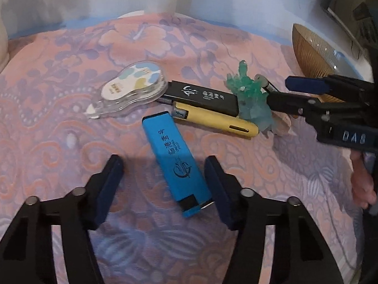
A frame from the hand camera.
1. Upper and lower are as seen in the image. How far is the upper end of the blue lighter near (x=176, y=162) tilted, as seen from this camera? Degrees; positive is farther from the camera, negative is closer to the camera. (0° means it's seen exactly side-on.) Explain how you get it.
Ends: upper (x=152, y=113); lower (x=200, y=211)
Axis, lower to upper (right, down, forward): (-0.46, -0.85, 0.25)
Result: 12
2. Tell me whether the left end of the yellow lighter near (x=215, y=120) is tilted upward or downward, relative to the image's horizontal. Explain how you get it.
Ends: left (x=172, y=108); right (x=258, y=132)
Result: upward
